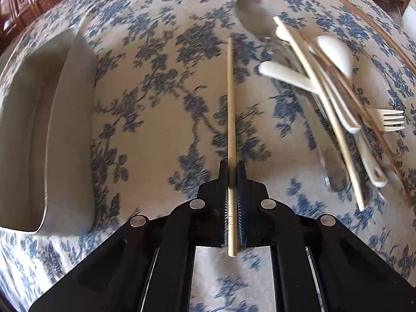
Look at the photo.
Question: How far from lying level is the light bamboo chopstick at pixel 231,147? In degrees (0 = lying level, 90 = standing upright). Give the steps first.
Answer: Ends: lower 233,256; upper 230,37
Axis, upper to lower (right, down, forward): x=-0.04, y=0.95, z=-0.32
Up: x=-0.10, y=-0.29, z=-0.95
Result: 3°

